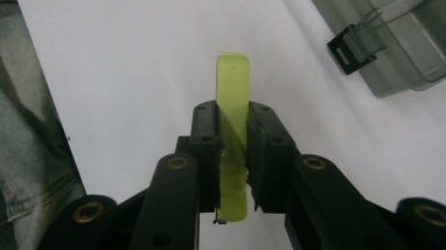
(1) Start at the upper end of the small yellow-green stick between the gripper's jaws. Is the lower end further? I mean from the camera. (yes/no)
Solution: Yes.
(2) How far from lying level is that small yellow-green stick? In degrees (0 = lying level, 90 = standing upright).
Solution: 21 deg.
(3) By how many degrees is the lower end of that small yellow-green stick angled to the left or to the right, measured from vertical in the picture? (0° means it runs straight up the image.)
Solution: 0 deg.
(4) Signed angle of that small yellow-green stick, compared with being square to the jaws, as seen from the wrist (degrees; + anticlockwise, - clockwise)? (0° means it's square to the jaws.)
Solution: 2
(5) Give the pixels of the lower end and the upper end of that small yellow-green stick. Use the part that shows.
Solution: (233, 221) and (233, 53)
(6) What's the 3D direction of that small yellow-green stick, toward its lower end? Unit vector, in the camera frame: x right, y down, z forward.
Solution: [0.01, 0.97, 0.23]
